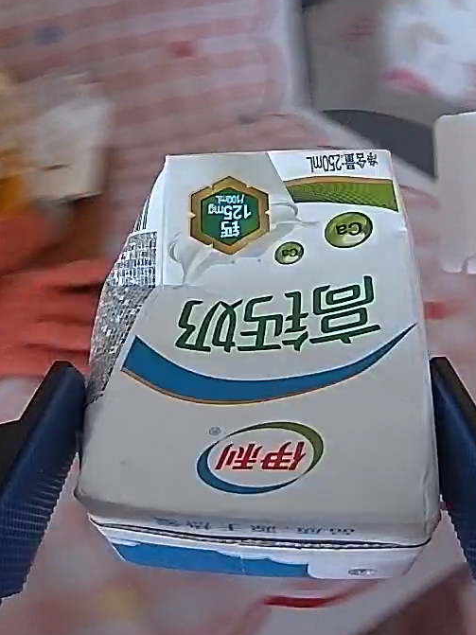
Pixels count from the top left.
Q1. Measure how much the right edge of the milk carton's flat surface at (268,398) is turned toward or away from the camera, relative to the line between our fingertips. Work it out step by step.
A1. Normal (right, down, forward): x=-0.13, y=-0.69, z=-0.71
Line between the fingertips: x=1.00, y=0.01, z=0.00
Result: toward the camera by 8 degrees

